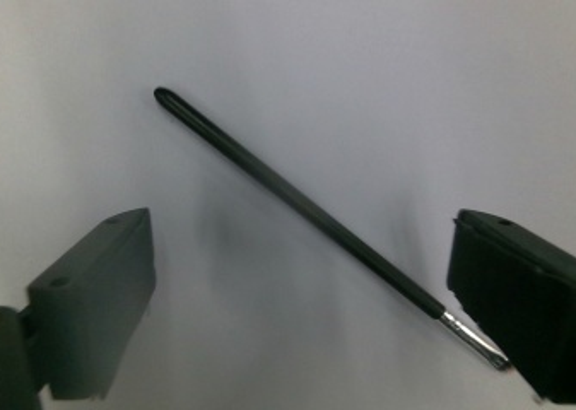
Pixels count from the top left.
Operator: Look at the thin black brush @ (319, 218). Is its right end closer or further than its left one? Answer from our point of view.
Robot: further
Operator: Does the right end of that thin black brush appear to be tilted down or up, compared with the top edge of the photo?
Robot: down
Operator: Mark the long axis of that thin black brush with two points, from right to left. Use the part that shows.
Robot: (509, 367) and (155, 89)
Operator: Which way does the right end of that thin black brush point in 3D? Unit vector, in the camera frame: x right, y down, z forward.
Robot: (0.78, 0.61, 0.16)
